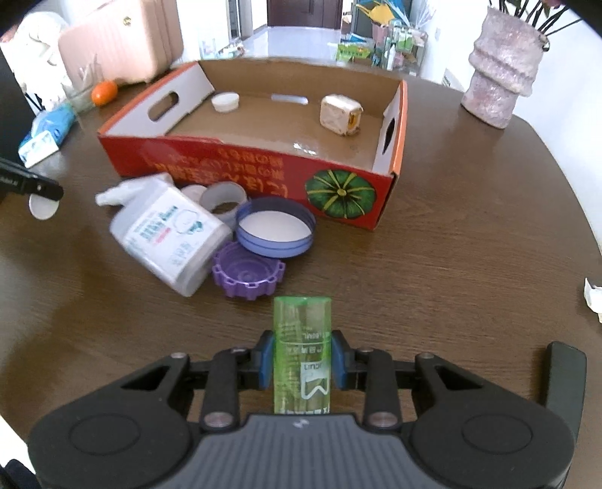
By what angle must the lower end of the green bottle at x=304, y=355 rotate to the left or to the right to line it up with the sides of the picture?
Turn it right by 2°.

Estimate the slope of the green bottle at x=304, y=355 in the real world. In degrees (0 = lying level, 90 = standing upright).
13°.

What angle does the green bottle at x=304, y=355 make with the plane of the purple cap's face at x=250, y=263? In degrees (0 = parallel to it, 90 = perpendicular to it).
19°.

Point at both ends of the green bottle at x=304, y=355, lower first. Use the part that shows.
x=302, y=414 and x=306, y=296

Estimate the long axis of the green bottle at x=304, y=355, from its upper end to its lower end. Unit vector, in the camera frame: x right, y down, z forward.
(-0.04, 0.93, -0.37)

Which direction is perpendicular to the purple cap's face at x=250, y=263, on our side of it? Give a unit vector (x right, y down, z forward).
(0.18, -0.64, -0.74)

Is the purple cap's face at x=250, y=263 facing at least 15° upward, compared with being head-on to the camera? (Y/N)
Y

